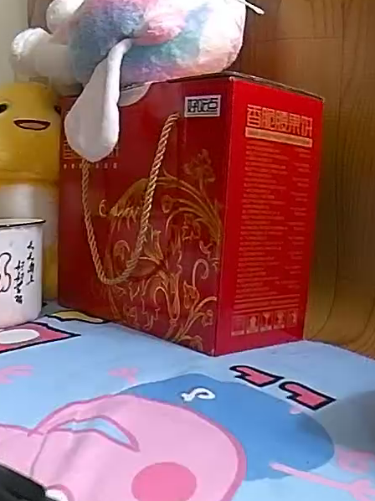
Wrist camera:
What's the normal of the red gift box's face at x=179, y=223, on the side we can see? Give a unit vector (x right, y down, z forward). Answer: (-0.73, 0.05, -0.68)
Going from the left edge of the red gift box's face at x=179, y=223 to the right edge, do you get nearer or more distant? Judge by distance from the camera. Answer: Nearer.
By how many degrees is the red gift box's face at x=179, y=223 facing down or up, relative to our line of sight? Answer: 2 deg down.
